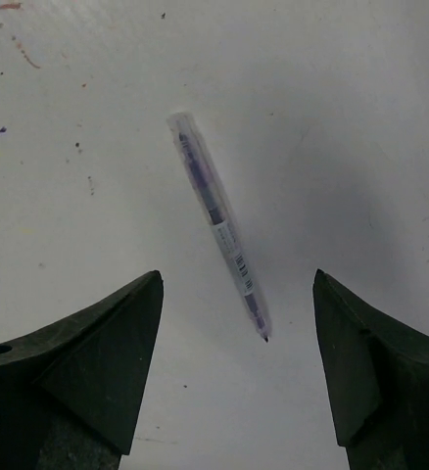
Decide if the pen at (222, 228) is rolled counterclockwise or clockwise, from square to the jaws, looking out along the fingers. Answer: CCW
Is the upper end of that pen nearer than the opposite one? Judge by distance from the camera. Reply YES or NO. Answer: YES
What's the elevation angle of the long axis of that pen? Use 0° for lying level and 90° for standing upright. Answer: 0 degrees
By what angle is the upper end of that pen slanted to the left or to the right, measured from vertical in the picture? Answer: left by 22 degrees
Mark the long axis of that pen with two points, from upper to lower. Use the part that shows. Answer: (176, 113) and (268, 341)
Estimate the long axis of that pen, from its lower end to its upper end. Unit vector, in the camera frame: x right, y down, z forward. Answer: x=-0.33, y=-0.79, z=-0.51
